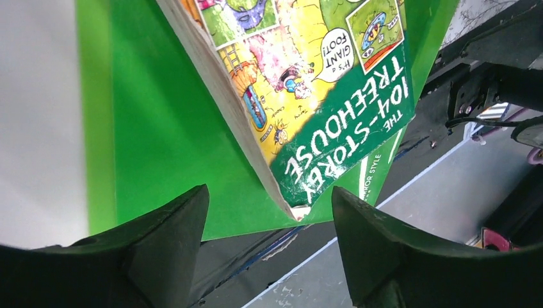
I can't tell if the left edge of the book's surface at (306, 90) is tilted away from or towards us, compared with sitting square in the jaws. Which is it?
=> towards us
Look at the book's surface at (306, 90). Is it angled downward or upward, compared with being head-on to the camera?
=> downward
